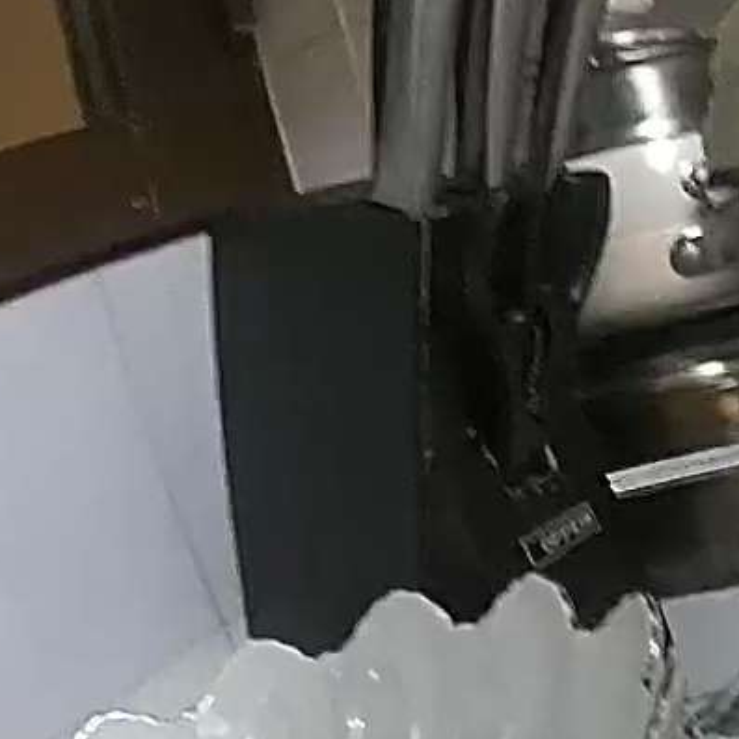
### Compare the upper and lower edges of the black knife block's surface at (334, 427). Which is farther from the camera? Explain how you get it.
Normal (right, down, forward): (-0.69, 0.22, -0.68)
Result: lower

